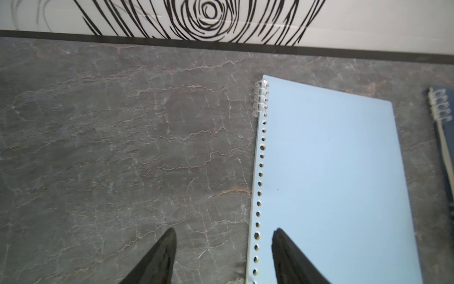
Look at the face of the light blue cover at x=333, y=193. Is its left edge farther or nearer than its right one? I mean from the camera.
nearer
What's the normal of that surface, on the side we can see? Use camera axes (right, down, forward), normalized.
x=0.13, y=-0.26, z=-0.96
